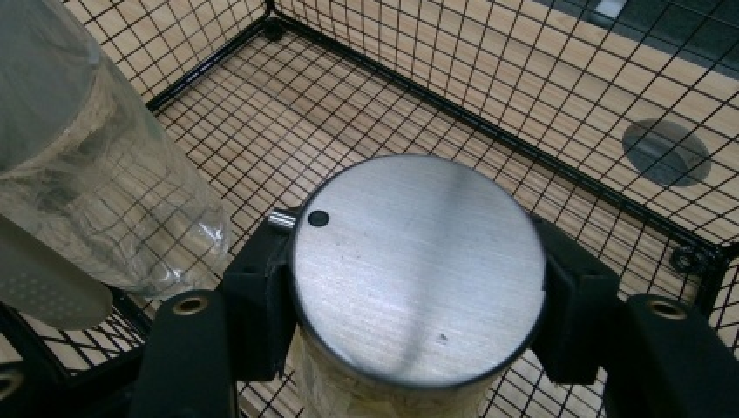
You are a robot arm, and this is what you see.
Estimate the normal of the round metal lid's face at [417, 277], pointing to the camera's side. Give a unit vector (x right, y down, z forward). [0.05, -0.58, -0.82]
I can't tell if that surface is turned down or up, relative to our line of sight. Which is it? up
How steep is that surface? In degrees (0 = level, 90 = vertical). 9 deg
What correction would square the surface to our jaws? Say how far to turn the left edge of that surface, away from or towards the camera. turn it 2 deg away from the camera
